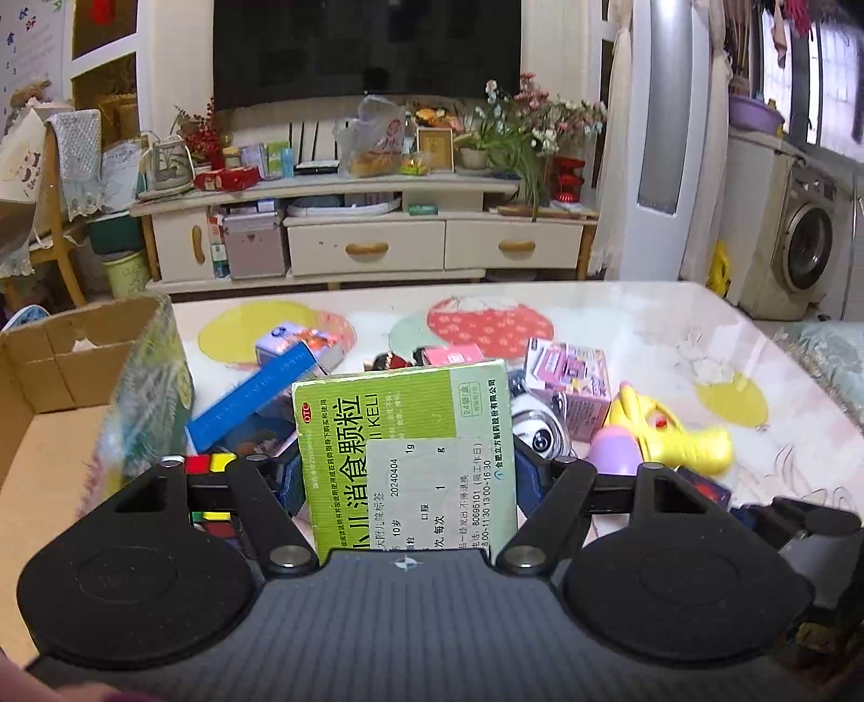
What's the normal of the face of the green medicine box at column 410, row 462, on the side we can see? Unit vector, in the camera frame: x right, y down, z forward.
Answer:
[0.00, -0.10, -0.99]
